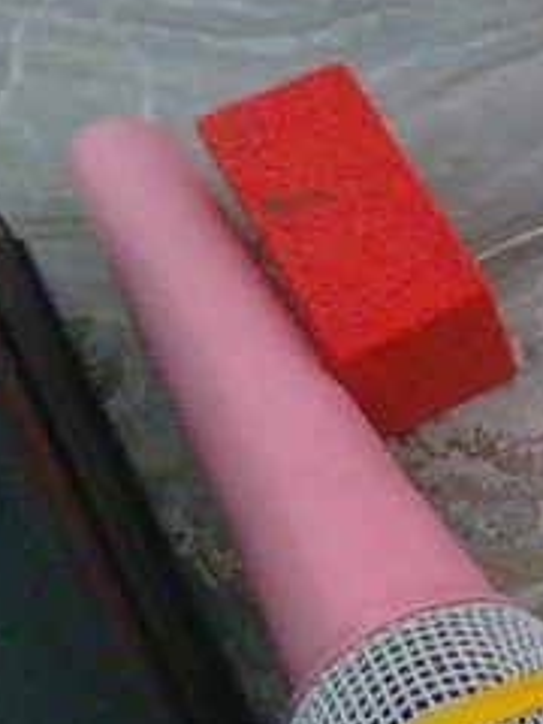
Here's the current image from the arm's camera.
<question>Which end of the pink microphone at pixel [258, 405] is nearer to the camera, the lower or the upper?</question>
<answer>the lower end</answer>
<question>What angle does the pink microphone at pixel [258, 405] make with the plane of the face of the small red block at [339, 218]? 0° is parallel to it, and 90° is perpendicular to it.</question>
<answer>8°</answer>
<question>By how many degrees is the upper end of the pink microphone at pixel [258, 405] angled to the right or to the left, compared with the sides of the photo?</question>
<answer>to the left by 30°</answer>
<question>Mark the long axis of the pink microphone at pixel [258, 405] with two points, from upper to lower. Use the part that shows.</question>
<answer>[96, 124] and [397, 646]</answer>
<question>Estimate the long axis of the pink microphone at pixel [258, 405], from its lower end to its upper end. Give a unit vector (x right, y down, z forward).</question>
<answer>[-0.33, -0.64, 0.70]</answer>
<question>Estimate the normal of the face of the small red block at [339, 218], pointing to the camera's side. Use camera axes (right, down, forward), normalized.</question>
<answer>[-0.32, -0.50, -0.81]</answer>
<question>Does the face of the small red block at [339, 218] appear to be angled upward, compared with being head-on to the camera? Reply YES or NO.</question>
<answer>YES</answer>
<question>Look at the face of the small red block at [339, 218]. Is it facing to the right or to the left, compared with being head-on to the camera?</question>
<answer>to the left</answer>
